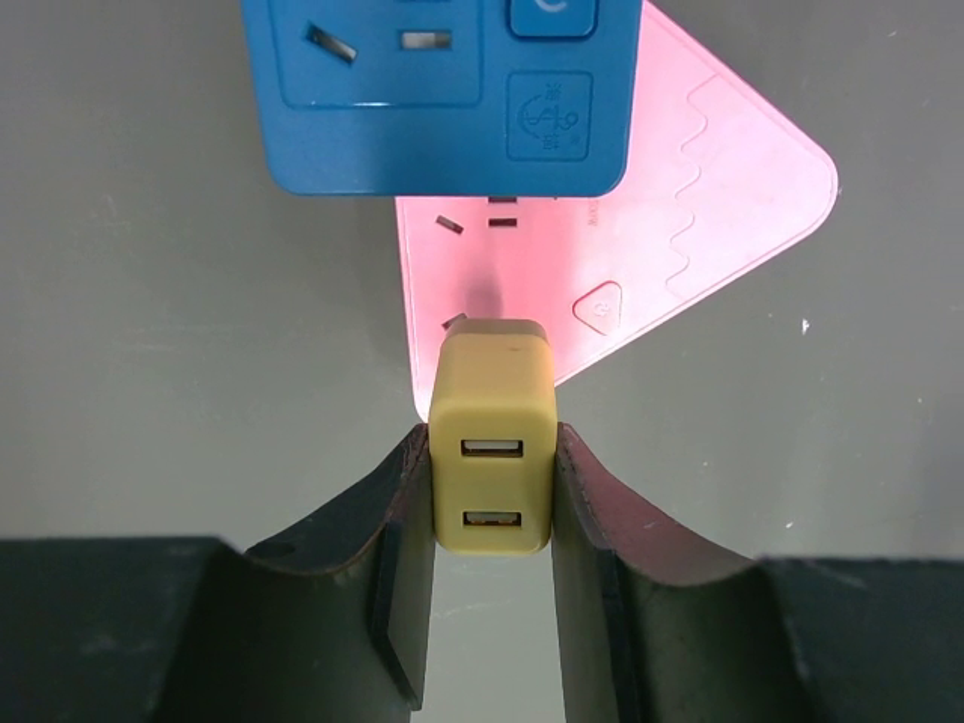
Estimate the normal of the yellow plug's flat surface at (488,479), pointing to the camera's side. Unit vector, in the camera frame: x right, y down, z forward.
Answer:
x=-0.02, y=0.37, z=-0.93
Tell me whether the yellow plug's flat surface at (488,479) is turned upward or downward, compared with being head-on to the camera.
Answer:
downward
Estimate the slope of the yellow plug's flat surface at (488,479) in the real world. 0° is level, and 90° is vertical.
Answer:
11°
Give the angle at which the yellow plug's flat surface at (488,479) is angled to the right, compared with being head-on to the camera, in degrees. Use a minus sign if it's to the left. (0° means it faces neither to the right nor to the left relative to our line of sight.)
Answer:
-1
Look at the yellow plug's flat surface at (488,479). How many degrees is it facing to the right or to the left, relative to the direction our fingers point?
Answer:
1° to the right
